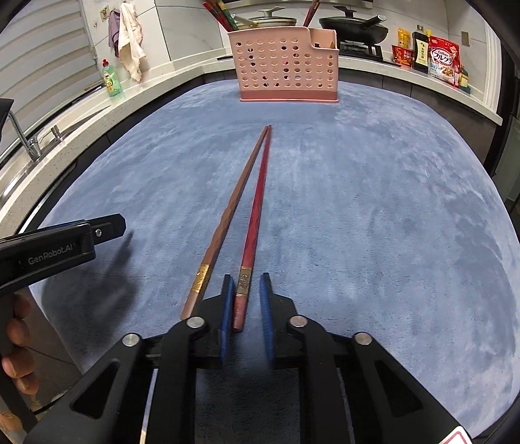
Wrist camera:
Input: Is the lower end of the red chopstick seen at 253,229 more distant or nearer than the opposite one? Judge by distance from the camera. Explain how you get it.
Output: Ends: lower 235,332; upper 270,125
Axis, upper to lower (right, down, forward): x=-0.11, y=0.76, z=-0.64
Result: nearer
